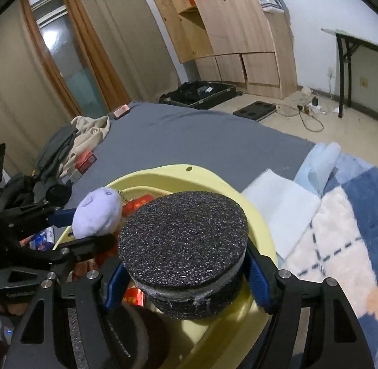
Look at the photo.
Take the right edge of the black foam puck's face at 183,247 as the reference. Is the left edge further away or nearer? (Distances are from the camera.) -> further away
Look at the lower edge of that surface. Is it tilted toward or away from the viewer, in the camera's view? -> toward
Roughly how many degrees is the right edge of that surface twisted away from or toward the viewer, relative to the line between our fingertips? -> 6 deg toward
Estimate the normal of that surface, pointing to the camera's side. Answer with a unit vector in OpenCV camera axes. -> (-0.10, -0.84, -0.54)
